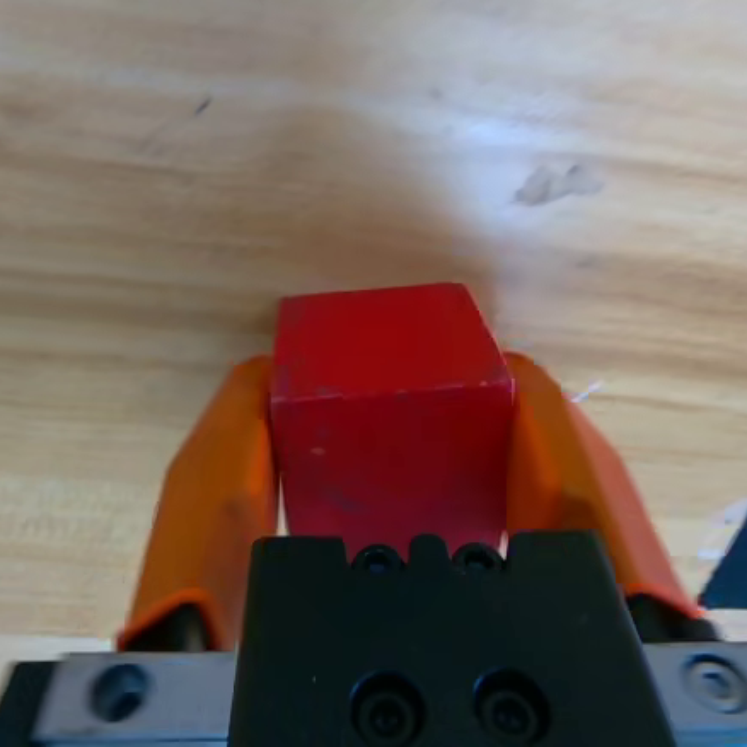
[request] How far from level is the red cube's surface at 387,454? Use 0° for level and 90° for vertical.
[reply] 2°
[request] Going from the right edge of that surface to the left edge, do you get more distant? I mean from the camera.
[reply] no
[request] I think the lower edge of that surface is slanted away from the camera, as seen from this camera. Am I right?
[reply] yes
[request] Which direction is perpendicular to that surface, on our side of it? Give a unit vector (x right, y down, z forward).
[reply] x=0.12, y=0.52, z=-0.85
